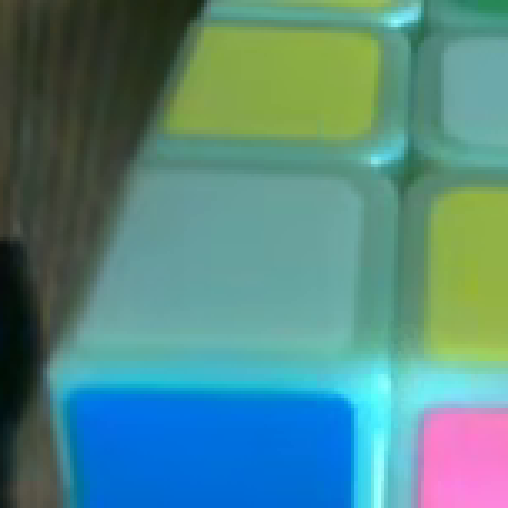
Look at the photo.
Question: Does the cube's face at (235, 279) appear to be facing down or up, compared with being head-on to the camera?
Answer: up

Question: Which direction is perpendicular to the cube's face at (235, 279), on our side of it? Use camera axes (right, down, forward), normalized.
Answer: x=-0.02, y=-0.74, z=-0.67

